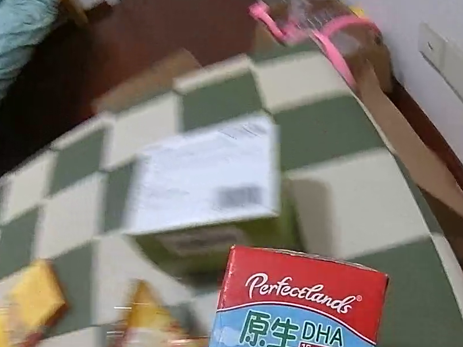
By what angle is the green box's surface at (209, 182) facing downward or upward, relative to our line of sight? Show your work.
Normal (right, down, forward): x=-0.28, y=-0.60, z=-0.75
Result: 38 degrees up
